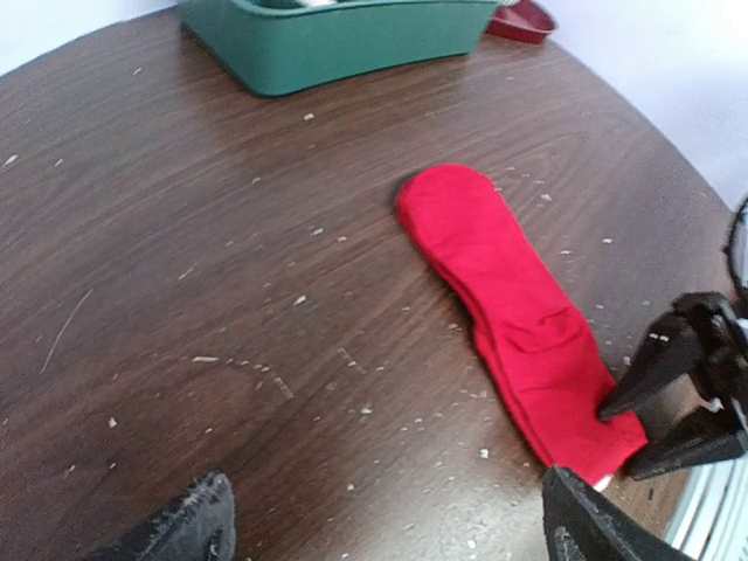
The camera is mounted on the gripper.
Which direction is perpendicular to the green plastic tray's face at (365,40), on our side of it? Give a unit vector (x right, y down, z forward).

(0.60, 0.78, -0.19)

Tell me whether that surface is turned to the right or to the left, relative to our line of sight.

to the right

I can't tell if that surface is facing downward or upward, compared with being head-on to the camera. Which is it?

downward

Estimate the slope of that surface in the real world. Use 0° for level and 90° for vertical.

85 degrees

